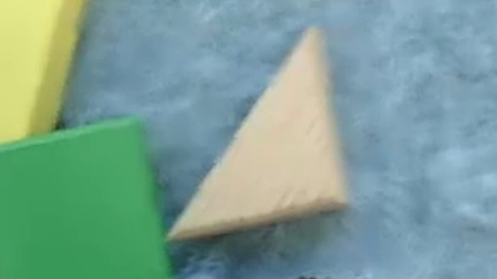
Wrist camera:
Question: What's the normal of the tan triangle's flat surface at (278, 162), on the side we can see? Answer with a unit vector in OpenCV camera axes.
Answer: [-0.30, -0.18, -0.94]

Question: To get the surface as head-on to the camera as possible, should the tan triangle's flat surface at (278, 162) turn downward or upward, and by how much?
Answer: turn it 9° down

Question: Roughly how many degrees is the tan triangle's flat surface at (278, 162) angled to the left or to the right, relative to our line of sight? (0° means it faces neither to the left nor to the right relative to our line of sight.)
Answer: 15° left

